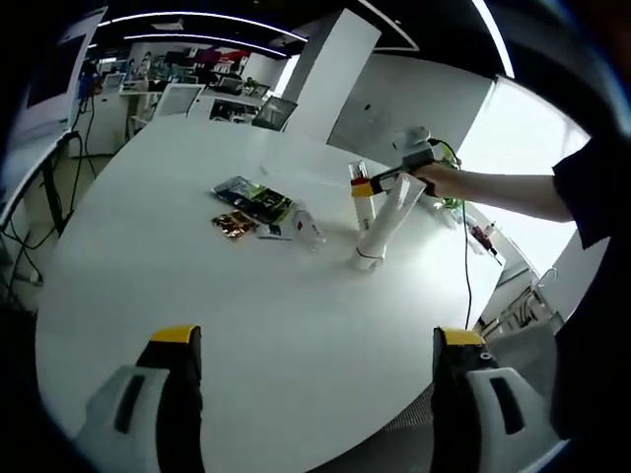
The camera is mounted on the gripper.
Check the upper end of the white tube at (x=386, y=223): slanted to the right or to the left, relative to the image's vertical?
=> right
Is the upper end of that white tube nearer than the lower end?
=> yes
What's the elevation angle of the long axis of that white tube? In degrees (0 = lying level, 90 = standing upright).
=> 87 degrees
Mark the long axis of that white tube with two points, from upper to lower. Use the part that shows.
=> (x=413, y=177) and (x=357, y=269)
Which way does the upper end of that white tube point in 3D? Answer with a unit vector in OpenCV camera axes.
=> [0.33, -0.76, -0.56]
